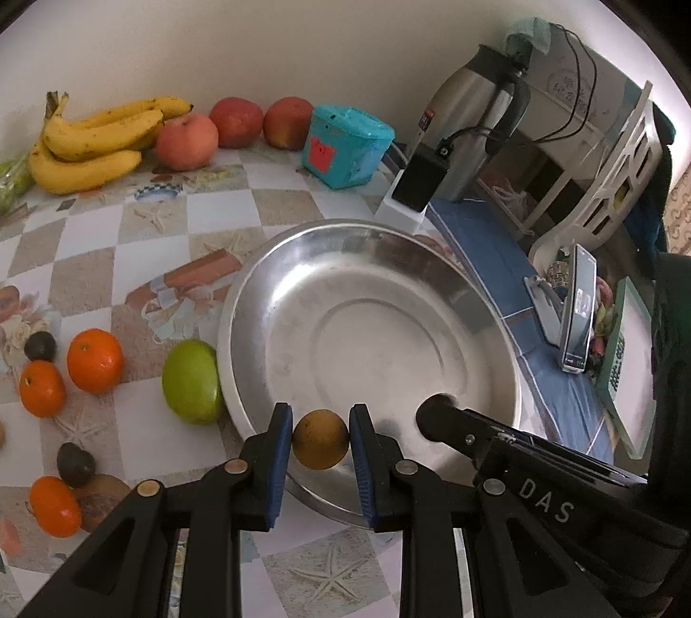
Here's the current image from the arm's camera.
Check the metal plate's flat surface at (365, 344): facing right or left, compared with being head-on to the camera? right
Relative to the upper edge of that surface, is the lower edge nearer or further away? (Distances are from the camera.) nearer
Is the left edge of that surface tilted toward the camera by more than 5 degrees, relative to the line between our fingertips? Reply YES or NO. YES
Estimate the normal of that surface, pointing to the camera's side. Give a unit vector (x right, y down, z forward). (0.33, -0.52, -0.78)
